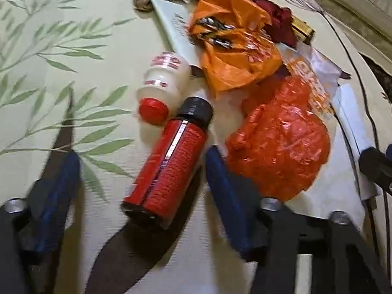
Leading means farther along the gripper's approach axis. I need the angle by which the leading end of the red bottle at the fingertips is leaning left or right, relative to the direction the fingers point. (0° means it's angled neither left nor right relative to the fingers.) Right by 30 degrees
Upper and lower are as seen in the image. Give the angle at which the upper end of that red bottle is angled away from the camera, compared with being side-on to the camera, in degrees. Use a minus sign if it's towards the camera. 30
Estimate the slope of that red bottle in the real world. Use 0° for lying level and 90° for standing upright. 2 degrees
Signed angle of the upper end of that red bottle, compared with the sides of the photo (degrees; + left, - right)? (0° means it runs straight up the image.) -25
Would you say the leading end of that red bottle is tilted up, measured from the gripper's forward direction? Yes
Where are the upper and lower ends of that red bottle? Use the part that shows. 202,98 and 142,223
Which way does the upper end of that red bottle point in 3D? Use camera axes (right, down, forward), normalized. [0.32, -0.78, 0.54]
